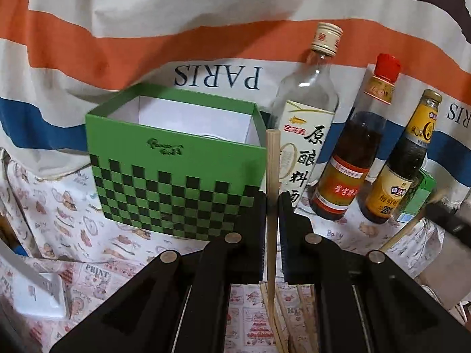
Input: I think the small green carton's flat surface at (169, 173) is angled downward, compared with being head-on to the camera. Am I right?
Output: Yes
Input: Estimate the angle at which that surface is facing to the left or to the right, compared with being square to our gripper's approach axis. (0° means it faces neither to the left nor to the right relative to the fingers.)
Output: Right by 8 degrees
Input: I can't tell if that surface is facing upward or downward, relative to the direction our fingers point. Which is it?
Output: Down
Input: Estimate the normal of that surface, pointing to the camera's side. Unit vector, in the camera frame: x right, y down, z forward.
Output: [0.01, 0.59, -0.81]
